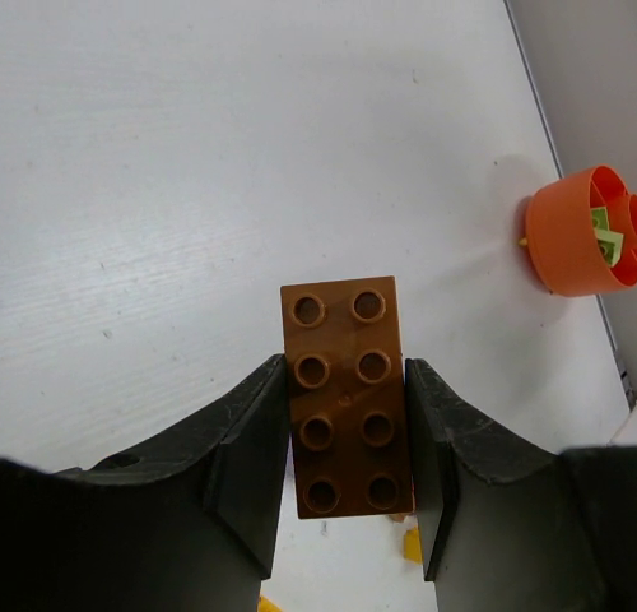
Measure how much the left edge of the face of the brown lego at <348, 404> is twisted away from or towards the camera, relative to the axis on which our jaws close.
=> 3 degrees away from the camera.
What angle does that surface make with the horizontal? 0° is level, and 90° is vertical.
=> 45 degrees.
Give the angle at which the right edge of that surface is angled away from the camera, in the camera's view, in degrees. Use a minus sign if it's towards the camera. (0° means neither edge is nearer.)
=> -5
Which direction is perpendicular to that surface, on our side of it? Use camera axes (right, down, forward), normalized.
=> (-0.15, -0.08, -0.99)
